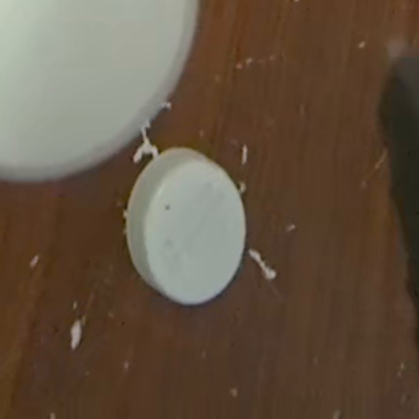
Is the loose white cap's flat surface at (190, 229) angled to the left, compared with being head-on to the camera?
No
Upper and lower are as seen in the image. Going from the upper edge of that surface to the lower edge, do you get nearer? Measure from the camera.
No
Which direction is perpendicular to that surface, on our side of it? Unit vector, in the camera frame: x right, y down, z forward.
x=0.53, y=0.24, z=-0.81
